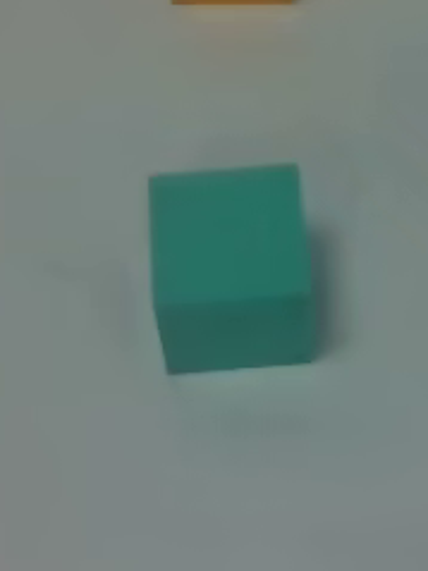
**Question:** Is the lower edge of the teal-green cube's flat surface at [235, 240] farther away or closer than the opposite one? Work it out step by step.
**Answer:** Normal (right, down, forward): [-0.04, -0.47, -0.88]
Result: closer

